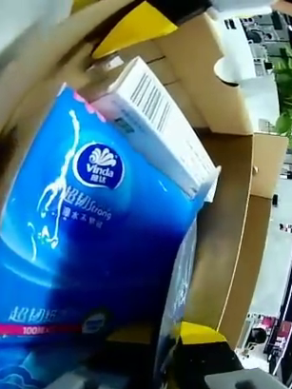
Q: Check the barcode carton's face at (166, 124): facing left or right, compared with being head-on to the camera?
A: Right.
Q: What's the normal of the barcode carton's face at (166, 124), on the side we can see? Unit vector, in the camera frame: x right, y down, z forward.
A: [0.76, 0.09, -0.64]
